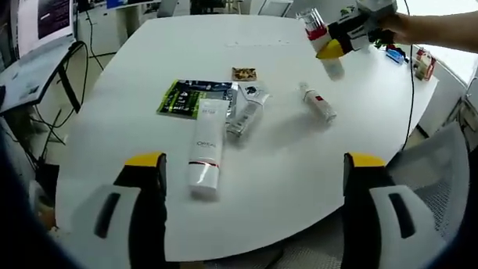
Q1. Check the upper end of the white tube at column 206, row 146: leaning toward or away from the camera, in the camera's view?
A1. away from the camera

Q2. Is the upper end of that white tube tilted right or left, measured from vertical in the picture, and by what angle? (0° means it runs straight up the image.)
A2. right by 8 deg

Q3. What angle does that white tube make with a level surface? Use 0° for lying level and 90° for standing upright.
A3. 5 deg

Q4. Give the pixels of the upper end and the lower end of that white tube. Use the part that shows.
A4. column 214, row 99 and column 201, row 194

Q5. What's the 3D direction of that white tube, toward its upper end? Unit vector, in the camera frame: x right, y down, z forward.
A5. [-0.02, -0.74, 0.68]

